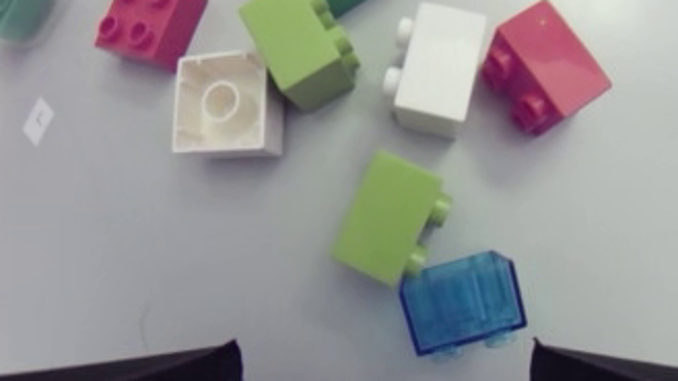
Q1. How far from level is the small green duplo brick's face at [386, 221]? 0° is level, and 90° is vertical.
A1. 2 degrees

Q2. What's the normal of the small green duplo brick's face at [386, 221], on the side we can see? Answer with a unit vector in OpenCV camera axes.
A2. (-0.16, -0.03, -0.99)

